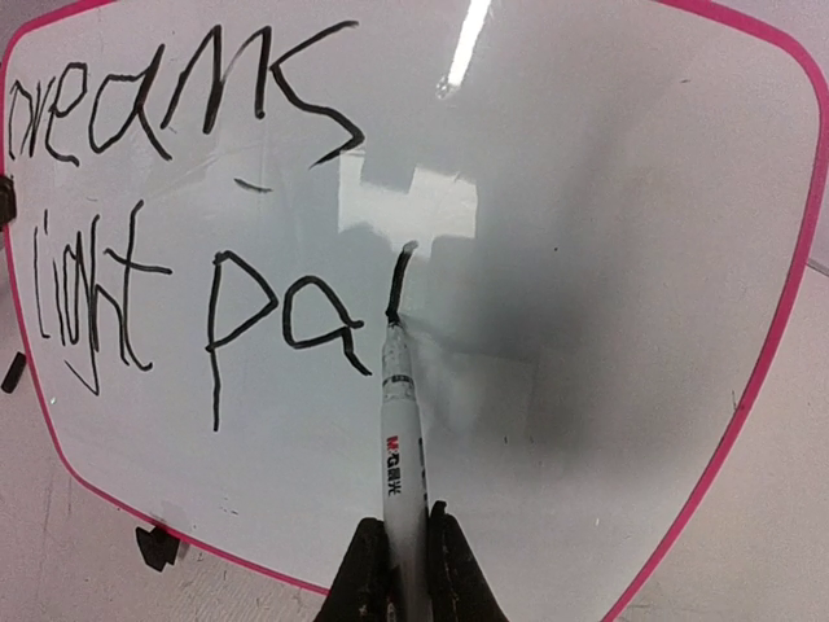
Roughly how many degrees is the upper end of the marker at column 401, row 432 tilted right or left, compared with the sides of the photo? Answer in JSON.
{"direction": "left", "degrees": 4}
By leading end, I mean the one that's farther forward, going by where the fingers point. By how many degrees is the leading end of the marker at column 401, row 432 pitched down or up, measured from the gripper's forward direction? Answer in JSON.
{"direction": "up", "degrees": 14}
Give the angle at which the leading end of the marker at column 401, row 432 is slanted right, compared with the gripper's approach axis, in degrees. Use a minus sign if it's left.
-3
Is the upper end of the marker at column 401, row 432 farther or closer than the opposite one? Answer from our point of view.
farther
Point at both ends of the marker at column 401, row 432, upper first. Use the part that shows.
column 390, row 242 and column 413, row 621
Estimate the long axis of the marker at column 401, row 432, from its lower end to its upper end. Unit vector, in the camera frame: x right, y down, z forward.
[-0.07, -0.65, 0.76]
